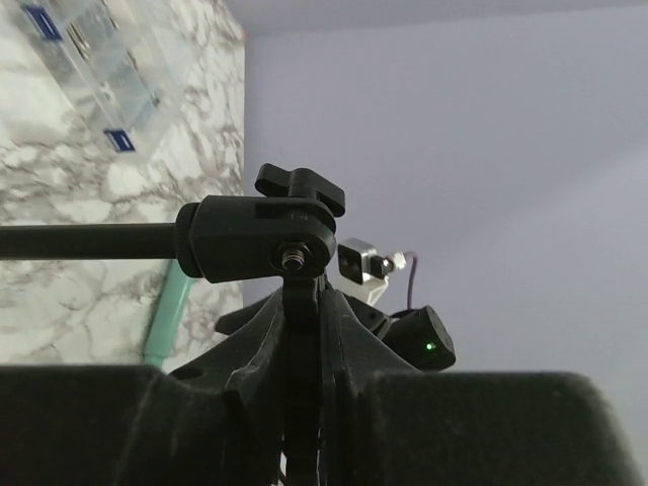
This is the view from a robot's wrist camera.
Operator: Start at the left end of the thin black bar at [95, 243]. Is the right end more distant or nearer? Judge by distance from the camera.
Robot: nearer
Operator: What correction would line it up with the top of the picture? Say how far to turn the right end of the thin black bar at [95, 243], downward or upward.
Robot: turn it 1° downward
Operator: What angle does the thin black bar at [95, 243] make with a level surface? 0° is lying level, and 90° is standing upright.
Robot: 85°
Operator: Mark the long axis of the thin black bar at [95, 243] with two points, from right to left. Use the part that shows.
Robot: [174, 241] and [0, 245]
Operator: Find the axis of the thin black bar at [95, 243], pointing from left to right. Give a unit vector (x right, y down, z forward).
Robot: x=1.00, y=-0.02, z=-0.09
